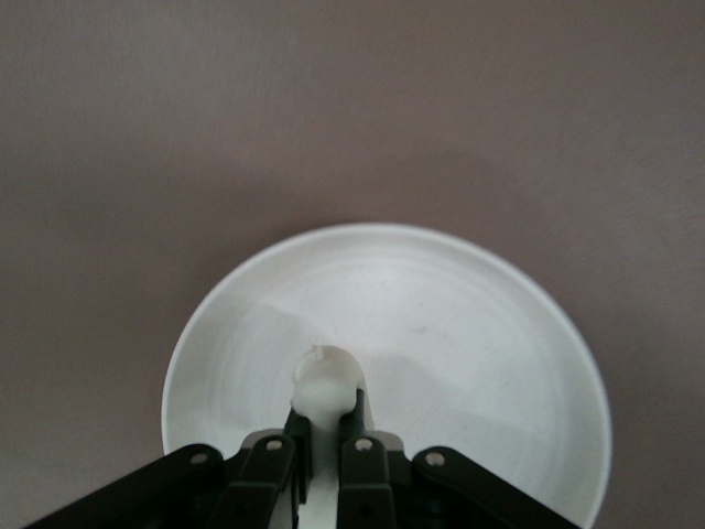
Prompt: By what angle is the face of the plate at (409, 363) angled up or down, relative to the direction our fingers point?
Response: Down by 5 degrees

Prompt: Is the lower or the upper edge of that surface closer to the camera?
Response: Upper

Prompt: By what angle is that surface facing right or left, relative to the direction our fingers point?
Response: Left by 7 degrees

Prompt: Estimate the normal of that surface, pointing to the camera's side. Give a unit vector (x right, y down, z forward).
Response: [-0.13, 0.16, -0.98]

